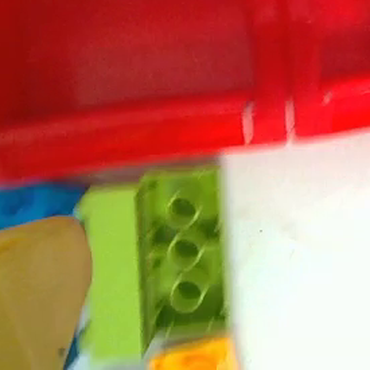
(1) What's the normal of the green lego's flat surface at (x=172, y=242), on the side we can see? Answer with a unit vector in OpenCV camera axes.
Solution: x=-0.06, y=0.13, z=-0.99
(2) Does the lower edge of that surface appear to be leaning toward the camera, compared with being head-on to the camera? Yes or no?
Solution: No
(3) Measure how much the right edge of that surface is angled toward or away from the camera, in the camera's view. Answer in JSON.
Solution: {"direction": "toward", "degrees": 4}
